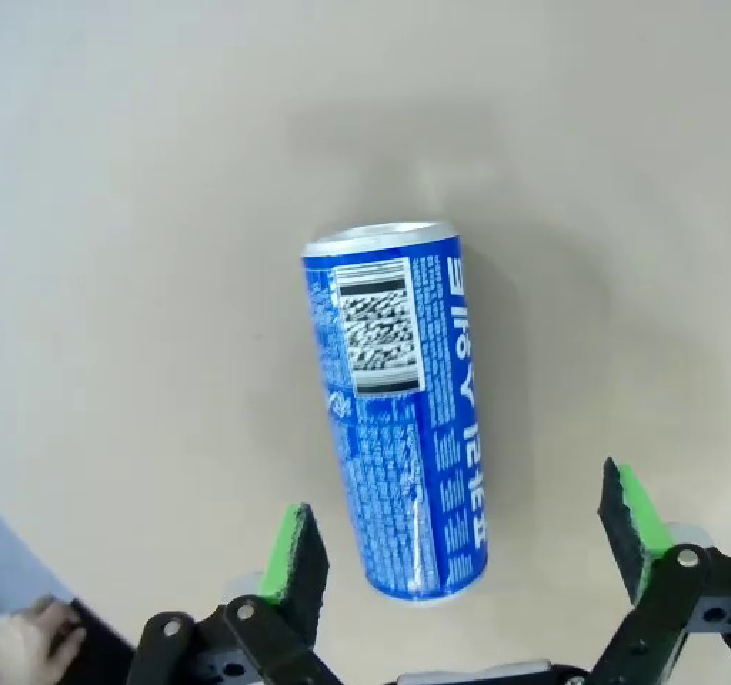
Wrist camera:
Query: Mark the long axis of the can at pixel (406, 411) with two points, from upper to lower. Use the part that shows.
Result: (382, 224) and (433, 599)
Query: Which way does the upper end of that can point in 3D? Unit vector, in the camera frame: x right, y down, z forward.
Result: x=-0.14, y=-0.96, z=-0.23
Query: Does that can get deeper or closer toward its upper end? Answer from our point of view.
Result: closer
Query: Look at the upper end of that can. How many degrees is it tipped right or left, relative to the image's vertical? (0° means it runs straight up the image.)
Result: left by 8°
